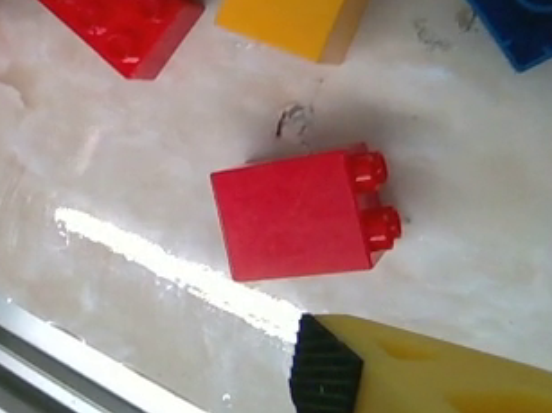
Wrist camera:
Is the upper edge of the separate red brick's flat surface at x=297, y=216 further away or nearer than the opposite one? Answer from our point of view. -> nearer
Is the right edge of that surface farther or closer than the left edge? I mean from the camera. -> closer
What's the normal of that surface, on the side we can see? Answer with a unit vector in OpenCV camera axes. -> (-0.28, 0.16, -0.95)
